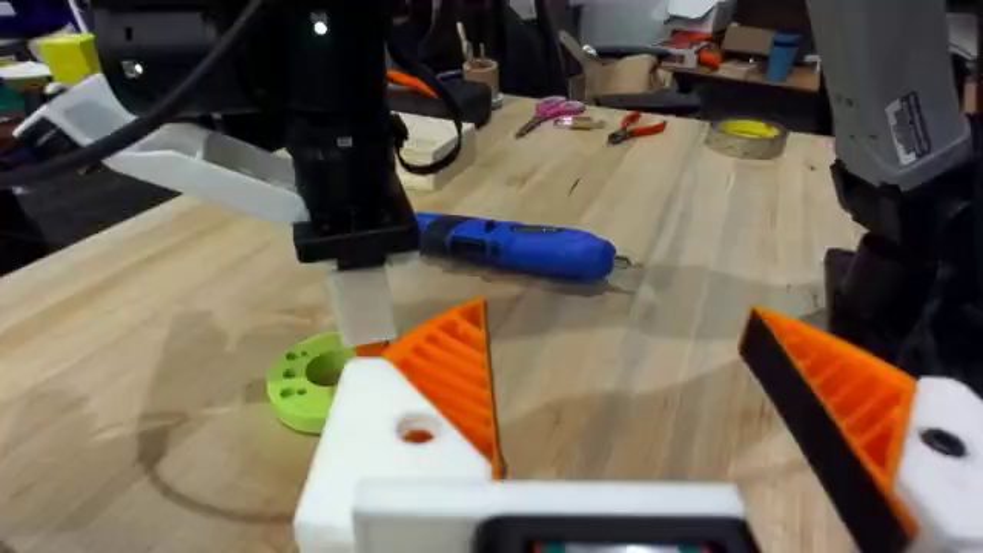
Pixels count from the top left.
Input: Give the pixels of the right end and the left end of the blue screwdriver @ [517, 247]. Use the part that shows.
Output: [621, 264] and [414, 230]
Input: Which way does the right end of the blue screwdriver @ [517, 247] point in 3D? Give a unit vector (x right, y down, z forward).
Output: [0.93, 0.17, -0.32]
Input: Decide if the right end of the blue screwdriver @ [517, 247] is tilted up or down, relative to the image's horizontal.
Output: Down.
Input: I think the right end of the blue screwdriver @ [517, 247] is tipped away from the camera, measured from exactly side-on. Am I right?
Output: No.
